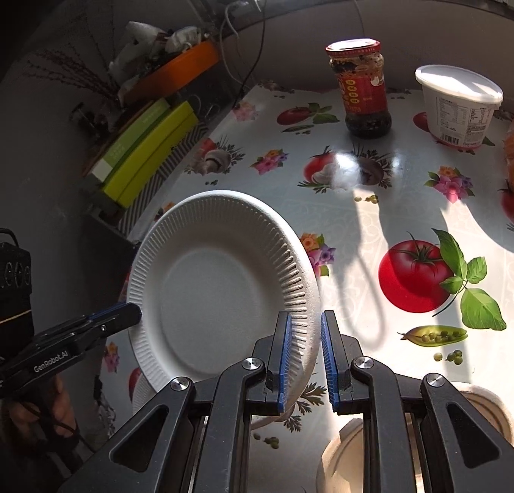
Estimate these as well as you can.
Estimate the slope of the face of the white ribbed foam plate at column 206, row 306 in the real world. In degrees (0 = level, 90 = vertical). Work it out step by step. Normal (right, down, forward): [-0.43, -0.22, -0.87]
Up: [-0.46, -0.48, -0.74]
Result: 17°.
